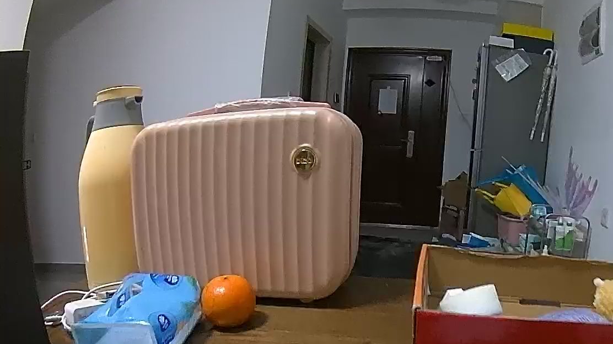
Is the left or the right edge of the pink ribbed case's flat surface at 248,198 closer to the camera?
The right edge
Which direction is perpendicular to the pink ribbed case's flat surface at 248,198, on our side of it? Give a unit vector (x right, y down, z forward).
x=-0.26, y=0.06, z=-0.96
